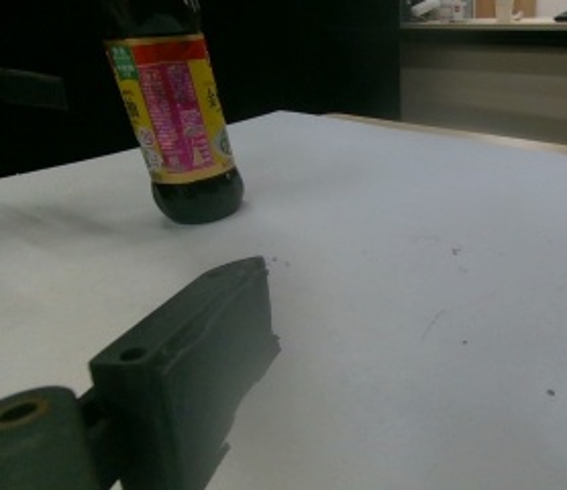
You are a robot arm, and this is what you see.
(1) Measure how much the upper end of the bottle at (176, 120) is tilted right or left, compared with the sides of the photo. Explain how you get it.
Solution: Ends: upper (145, 0); lower (203, 223)
Result: Left by 15 degrees
